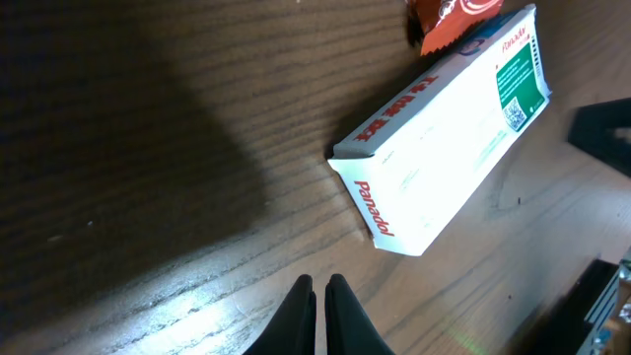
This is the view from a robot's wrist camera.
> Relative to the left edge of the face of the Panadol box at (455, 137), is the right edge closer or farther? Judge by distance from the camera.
Farther.
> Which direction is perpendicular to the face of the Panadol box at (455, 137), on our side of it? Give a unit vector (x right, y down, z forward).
x=0.54, y=0.14, z=-0.83
